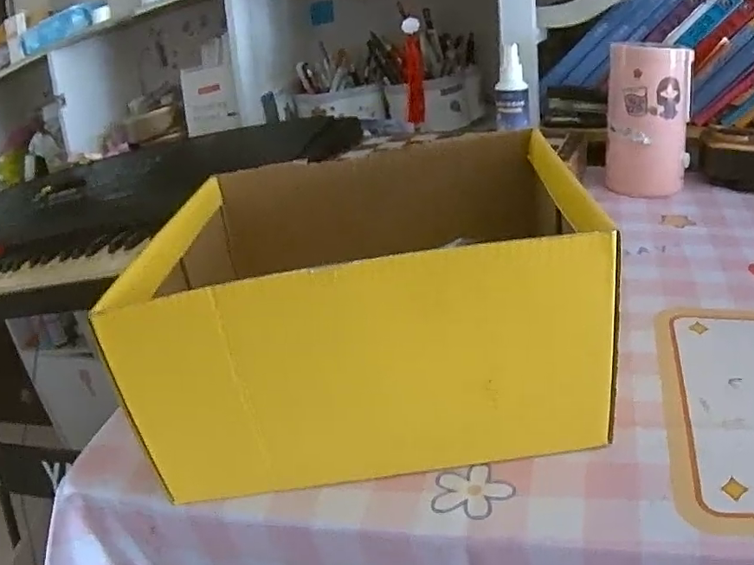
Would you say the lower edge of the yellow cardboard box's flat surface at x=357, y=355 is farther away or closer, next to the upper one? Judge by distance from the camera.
Farther away.
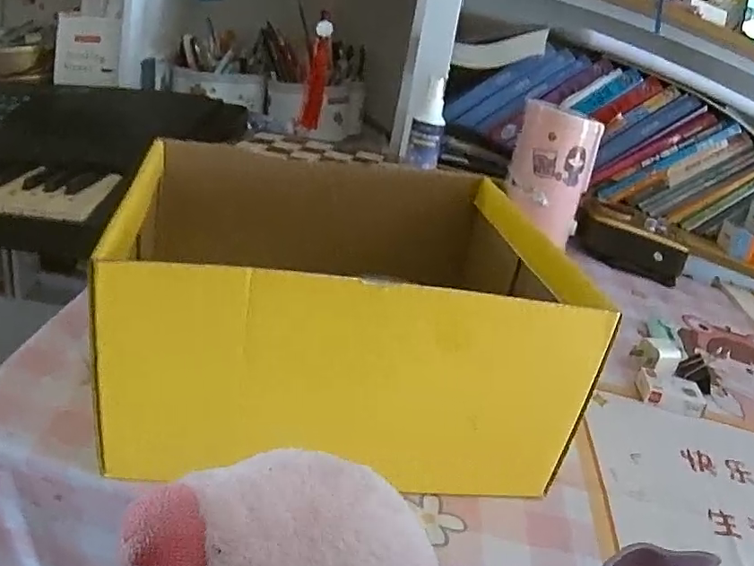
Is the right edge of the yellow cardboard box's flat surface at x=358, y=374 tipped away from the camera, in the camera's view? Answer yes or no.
Yes.
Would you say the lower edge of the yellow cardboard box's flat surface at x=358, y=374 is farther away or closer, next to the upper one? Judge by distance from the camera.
Farther away.
